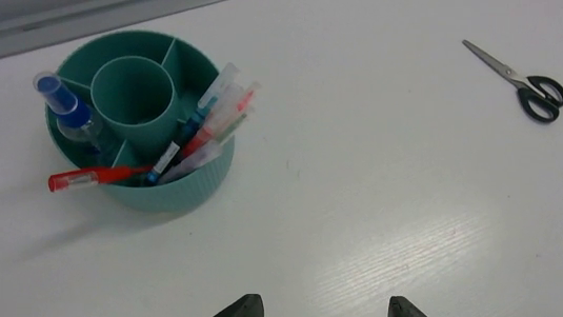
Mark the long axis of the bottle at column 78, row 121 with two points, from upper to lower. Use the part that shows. column 37, row 74 and column 113, row 163
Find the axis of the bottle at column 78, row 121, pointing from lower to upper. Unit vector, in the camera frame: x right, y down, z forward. (-0.06, -0.53, -0.84)
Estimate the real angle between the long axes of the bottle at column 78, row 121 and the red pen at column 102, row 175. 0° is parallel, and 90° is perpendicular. 45 degrees.
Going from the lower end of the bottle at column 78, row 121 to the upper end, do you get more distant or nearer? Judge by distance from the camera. Nearer.
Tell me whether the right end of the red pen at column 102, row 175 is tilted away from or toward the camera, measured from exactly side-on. Away.
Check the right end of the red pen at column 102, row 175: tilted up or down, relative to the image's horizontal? Up.
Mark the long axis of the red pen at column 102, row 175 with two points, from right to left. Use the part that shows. column 151, row 168 and column 47, row 183
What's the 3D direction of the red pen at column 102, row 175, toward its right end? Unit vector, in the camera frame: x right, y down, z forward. (0.50, -0.09, 0.86)
